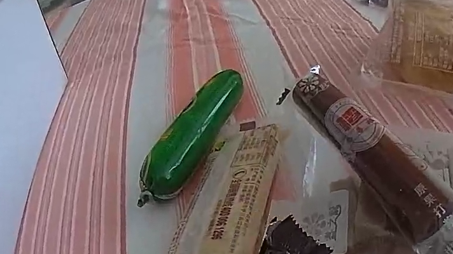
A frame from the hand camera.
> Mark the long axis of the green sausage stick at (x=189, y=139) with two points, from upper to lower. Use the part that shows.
(x=238, y=71) and (x=145, y=210)
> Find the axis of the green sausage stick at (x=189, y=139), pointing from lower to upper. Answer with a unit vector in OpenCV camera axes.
x=0.39, y=-0.64, z=0.66
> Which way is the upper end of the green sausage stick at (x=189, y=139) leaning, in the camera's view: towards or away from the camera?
Away from the camera
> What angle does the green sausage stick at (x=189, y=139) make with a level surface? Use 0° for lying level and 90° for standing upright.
2 deg
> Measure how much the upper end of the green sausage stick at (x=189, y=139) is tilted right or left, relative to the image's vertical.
Right by 34 deg
